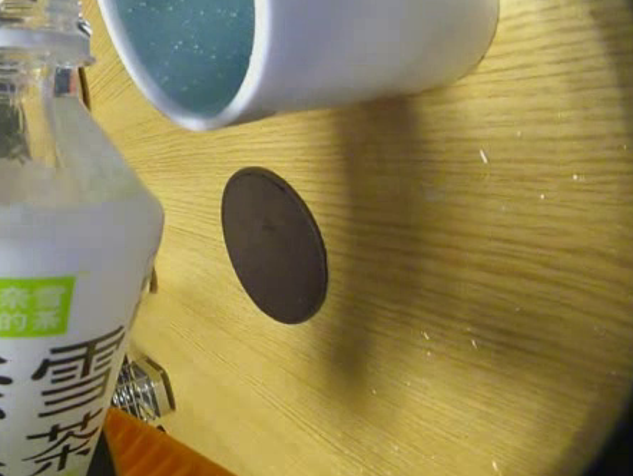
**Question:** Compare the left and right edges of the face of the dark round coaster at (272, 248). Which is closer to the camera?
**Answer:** Right.

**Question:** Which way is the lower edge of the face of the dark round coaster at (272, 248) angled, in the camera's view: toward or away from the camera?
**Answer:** Away.

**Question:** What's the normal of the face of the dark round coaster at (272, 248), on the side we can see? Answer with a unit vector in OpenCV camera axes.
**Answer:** (-0.63, 0.39, -0.67)

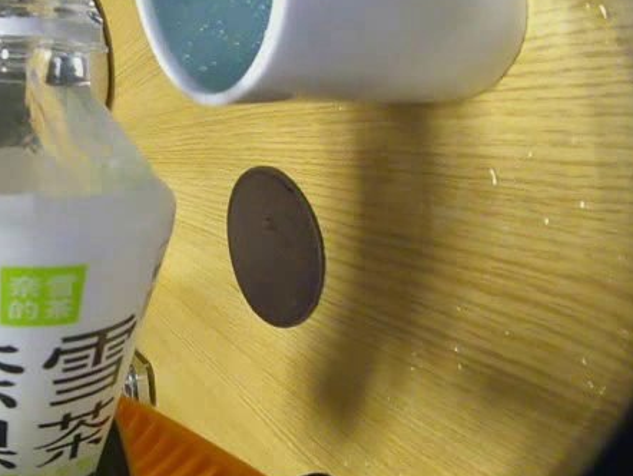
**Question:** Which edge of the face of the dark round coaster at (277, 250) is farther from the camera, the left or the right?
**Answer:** Left.

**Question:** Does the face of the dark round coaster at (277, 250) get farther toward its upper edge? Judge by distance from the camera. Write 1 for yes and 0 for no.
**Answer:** 0

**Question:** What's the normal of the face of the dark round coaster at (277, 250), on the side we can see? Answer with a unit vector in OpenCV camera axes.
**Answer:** (-0.69, 0.27, -0.67)

